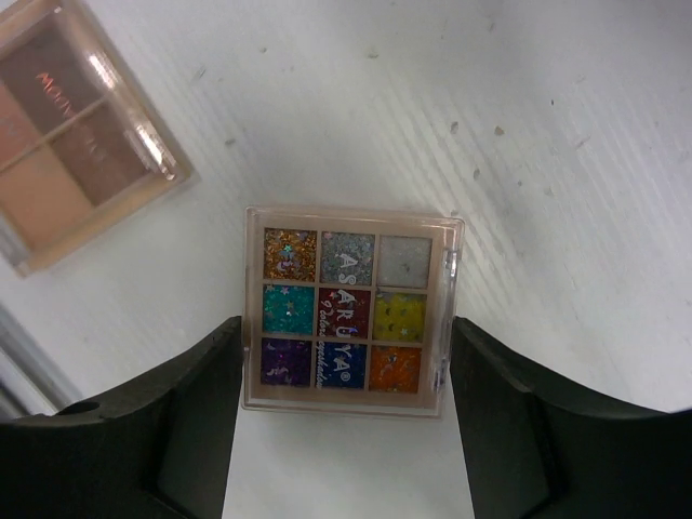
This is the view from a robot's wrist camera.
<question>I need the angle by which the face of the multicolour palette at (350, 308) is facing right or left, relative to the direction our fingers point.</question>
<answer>1 degree left</answer>
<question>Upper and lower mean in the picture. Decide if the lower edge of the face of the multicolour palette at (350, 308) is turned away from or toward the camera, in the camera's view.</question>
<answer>Away</answer>
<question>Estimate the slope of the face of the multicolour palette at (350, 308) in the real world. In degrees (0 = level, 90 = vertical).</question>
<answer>8 degrees</answer>
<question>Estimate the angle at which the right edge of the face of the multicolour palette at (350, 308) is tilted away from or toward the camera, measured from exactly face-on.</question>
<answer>1 degree toward</answer>
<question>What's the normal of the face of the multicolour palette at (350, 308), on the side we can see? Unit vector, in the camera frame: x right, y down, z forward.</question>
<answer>[-0.03, 0.08, -1.00]</answer>
